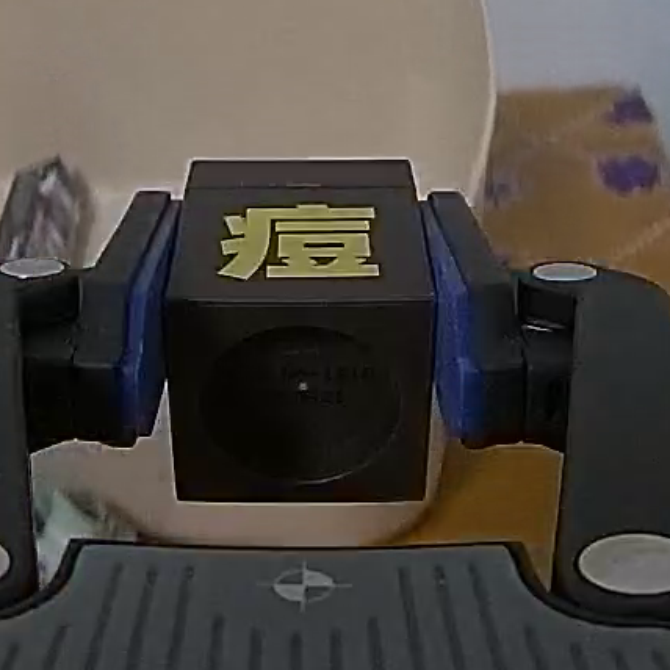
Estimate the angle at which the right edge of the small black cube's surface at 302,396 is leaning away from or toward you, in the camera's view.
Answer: 2° toward.
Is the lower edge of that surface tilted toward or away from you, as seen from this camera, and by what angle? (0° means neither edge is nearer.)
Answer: 36° away.
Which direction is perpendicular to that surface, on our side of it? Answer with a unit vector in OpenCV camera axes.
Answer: (0.00, 0.55, -0.84)
